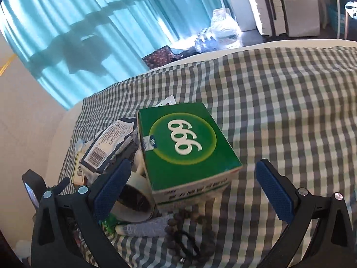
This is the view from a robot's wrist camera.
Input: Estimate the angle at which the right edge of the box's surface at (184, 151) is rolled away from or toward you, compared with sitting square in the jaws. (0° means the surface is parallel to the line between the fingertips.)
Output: Away by 4°.
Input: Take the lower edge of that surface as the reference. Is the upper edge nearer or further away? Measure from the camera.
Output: Further away.
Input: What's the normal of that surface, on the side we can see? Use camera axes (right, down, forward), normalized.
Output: [0.00, -0.62, -0.78]
